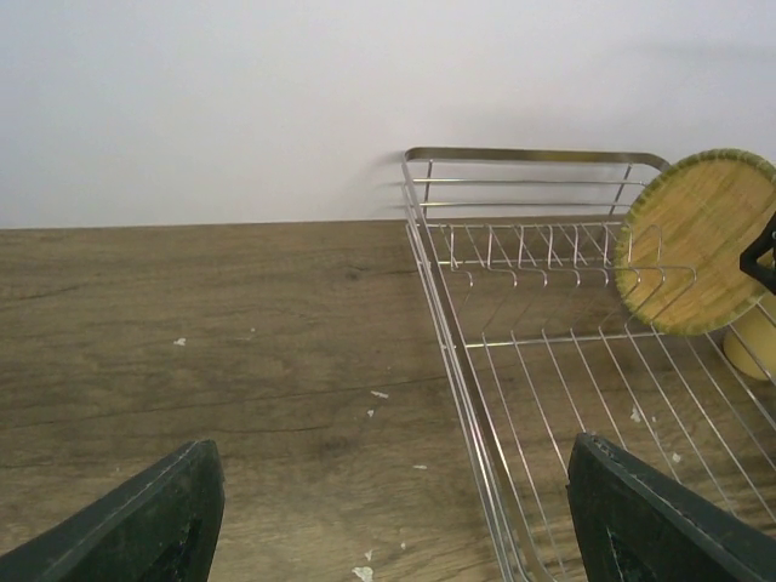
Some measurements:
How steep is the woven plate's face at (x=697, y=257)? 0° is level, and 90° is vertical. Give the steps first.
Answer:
Normal (right, down, forward): [-0.91, -0.24, -0.34]
Up: [0.11, -0.68, -0.73]
Result: 72°
